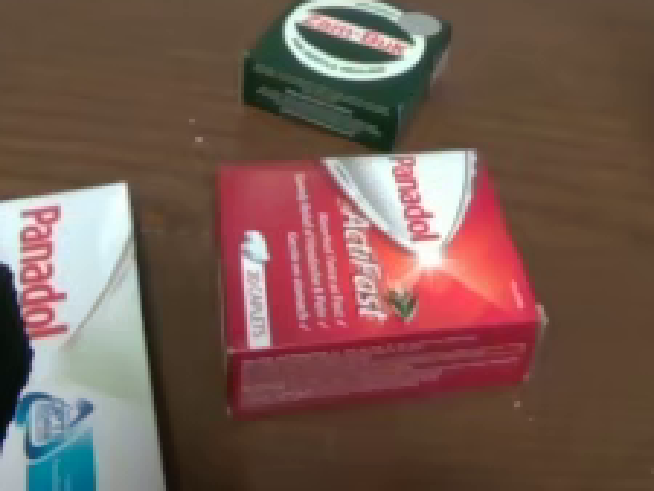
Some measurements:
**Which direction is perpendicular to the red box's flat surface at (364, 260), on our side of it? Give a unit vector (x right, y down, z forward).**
x=0.05, y=-0.64, z=-0.76

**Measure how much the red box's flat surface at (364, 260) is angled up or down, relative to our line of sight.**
39 degrees up.

